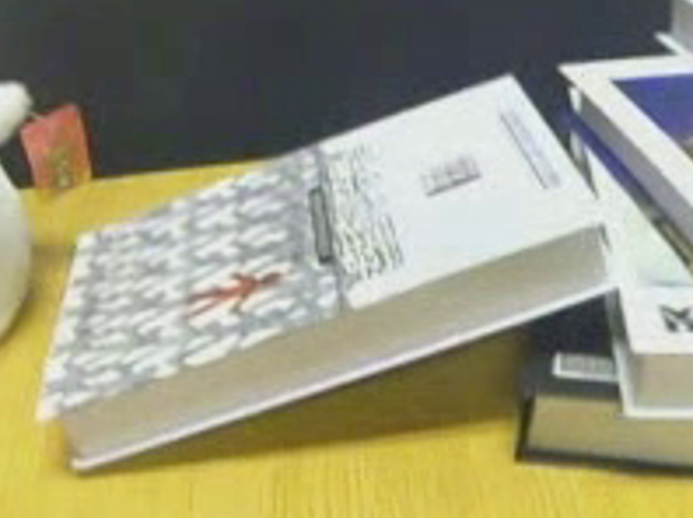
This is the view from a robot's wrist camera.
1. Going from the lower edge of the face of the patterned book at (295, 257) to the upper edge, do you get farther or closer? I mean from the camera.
Farther.
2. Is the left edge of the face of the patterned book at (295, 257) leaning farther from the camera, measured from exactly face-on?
Yes.
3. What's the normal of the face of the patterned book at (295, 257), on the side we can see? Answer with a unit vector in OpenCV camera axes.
(-0.37, -0.79, -0.49)
